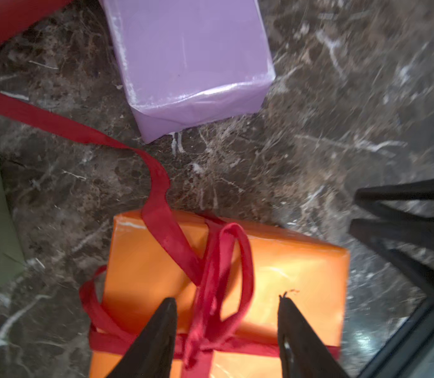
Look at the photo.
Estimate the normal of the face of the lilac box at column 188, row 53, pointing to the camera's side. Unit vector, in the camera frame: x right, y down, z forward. x=0.14, y=-0.02, z=-0.99
